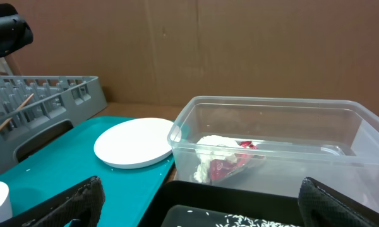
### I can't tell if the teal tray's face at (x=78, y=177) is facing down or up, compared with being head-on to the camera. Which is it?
Up

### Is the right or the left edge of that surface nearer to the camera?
Right

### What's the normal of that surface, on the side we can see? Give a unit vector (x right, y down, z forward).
[-0.07, -0.90, -0.43]

